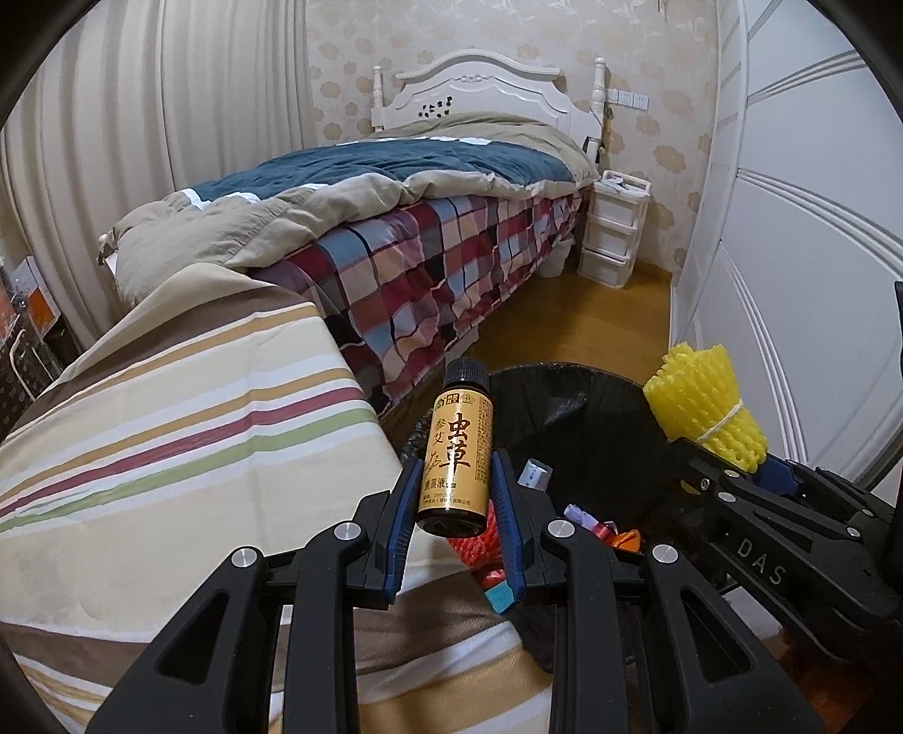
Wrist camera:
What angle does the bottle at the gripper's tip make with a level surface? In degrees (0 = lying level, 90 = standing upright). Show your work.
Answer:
Ends: lower <450, 537>; upper <469, 357>
Axis, upper to lower (right, down, forward): [-0.10, 0.69, -0.72]
Up: [0.01, -0.74, -0.67]
Result: 2 deg
